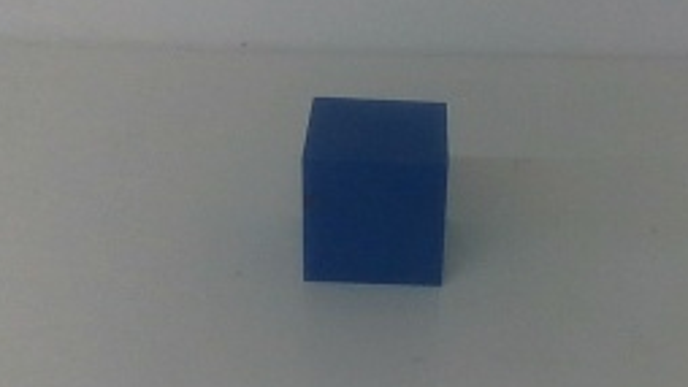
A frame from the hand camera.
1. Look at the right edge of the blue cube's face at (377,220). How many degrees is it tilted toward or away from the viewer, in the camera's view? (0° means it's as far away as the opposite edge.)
Toward the viewer by 1 degree.
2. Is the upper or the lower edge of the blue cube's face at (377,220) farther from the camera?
The lower edge.
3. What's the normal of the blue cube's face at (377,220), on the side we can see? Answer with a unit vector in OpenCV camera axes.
x=-0.04, y=0.57, z=-0.82
